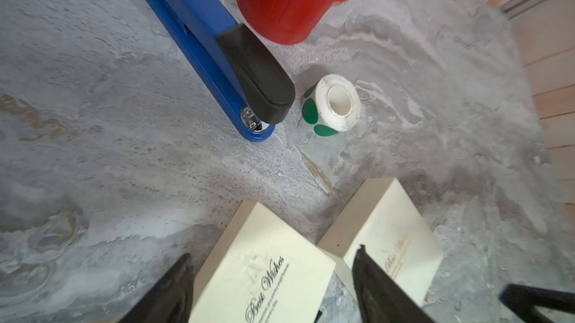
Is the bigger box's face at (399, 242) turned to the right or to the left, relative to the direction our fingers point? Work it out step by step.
Normal (right, down, forward): [0.44, -0.10, -0.89]
Fingers: [-0.06, -0.53, 0.85]
Result: right
